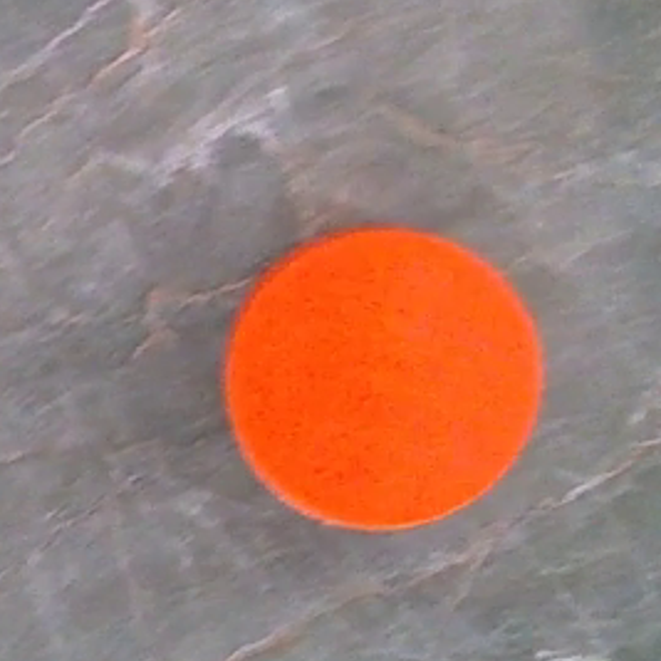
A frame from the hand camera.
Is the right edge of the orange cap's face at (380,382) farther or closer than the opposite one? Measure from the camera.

farther

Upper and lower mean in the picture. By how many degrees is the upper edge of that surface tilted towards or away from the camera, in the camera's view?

towards the camera by 9 degrees

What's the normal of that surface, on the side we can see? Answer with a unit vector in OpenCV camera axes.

(0.10, 0.11, -0.99)

